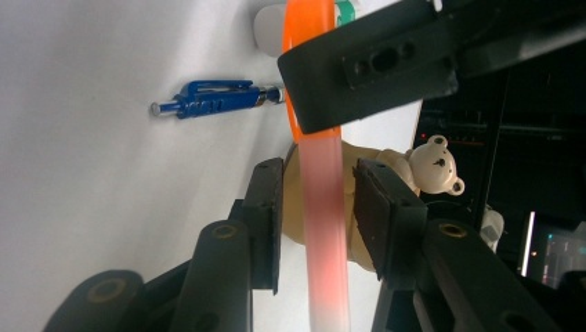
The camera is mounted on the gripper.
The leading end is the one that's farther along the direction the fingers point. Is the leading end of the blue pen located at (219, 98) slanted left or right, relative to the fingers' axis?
right
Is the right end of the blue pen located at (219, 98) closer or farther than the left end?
farther
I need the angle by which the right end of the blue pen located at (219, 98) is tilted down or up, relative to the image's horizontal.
up by 8°
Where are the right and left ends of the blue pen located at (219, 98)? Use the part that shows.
(284, 90) and (150, 108)
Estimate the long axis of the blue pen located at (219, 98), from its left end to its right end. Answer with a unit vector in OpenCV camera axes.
x=0.61, y=-0.27, z=0.74
